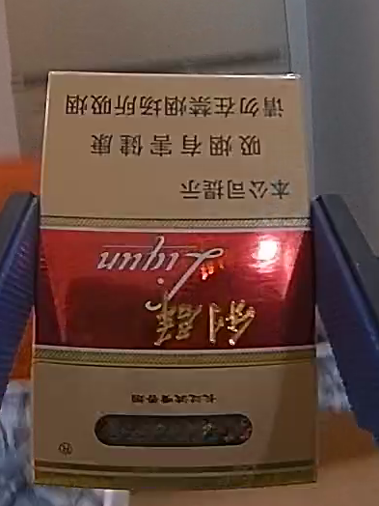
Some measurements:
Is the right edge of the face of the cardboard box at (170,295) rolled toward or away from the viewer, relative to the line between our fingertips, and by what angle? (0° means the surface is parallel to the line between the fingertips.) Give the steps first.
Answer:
Normal (right, down, forward): x=0.06, y=-0.14, z=-0.99
Line between the fingertips: x=1.00, y=0.00, z=0.05
Result: 1 deg away.
